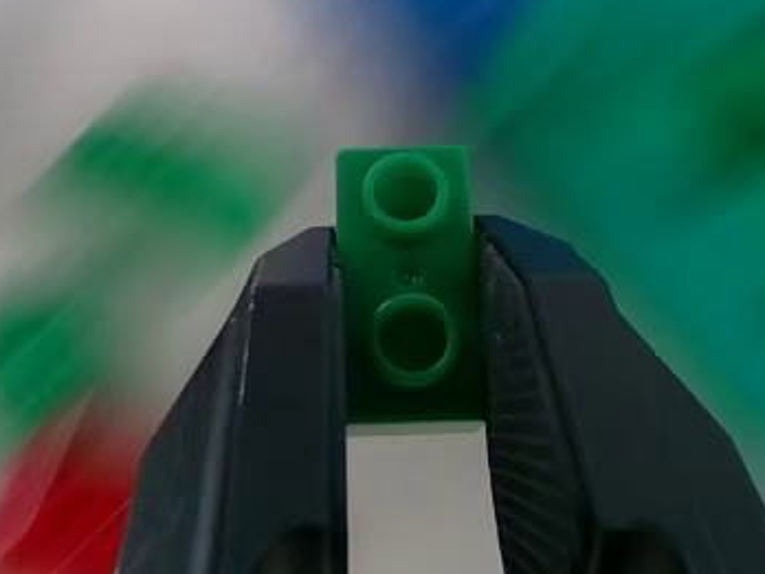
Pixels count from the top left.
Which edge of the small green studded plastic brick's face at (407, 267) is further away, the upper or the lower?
The upper edge.
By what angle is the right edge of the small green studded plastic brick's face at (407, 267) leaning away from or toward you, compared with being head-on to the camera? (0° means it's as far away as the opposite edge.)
4 degrees away from me.
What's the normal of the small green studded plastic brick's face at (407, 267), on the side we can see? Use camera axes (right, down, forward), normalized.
x=0.04, y=-0.27, z=-0.96
